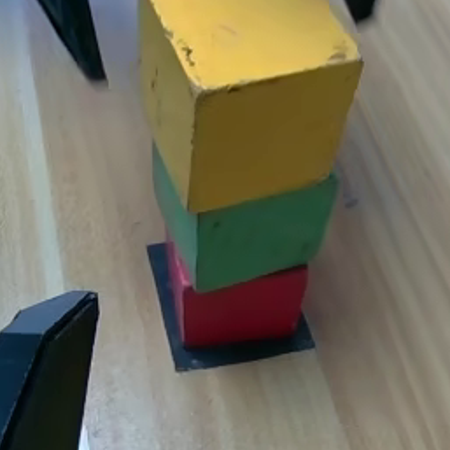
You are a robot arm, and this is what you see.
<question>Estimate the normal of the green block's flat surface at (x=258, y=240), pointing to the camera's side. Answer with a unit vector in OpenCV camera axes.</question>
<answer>x=0.34, y=0.75, z=-0.57</answer>
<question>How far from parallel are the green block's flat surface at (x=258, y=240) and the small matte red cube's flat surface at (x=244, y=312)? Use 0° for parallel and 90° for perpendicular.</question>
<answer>10°</answer>
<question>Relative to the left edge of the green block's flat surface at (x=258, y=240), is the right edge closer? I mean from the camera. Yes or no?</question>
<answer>No</answer>
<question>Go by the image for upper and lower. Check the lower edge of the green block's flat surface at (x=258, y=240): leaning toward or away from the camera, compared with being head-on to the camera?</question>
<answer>Away from the camera</answer>
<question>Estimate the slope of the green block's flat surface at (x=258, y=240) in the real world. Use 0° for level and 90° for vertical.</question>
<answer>89°</answer>
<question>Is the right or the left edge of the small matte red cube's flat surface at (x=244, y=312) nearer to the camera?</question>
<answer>The left edge</answer>
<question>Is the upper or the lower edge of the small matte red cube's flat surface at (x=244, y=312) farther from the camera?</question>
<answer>The lower edge</answer>
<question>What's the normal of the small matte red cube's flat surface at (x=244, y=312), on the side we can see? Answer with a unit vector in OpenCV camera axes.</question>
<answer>x=0.17, y=0.77, z=-0.61</answer>
